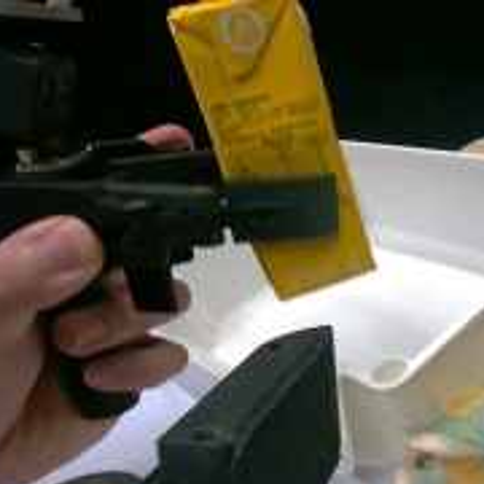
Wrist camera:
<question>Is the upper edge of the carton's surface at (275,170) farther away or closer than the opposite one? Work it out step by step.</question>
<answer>Normal (right, down, forward): [-0.06, 0.30, -0.95]
Result: Closer</answer>
